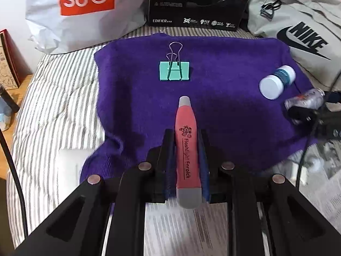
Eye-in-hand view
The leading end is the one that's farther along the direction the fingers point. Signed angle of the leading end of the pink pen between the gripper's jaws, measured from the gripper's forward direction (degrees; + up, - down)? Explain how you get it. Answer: Ends: upper [183, 96]; lower [190, 208]
Axis, lower to upper (right, down, forward): x=-0.01, y=-0.93, z=0.37
Fingers: x=0.07, y=-0.47, z=0.88
Result: 40
